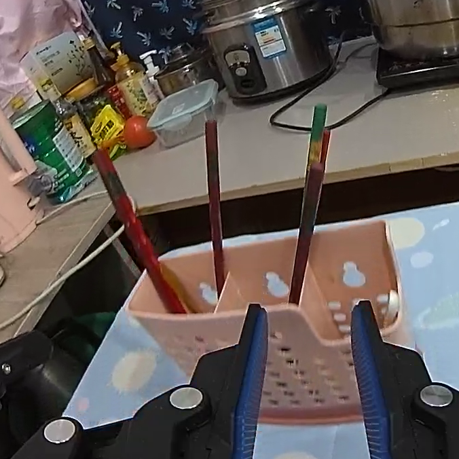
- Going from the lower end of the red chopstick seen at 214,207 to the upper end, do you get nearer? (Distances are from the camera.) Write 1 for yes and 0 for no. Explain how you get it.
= Ends: upper 210,120; lower 221,293
Axis, lower to upper (right, down, forward): [-0.06, -0.95, -0.31]
Result: 1
